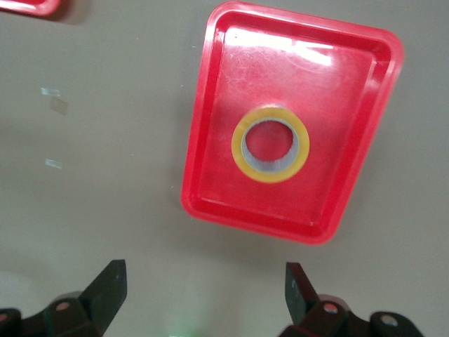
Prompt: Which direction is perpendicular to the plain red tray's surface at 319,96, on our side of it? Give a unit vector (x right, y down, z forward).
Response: (-0.13, 0.33, -0.94)

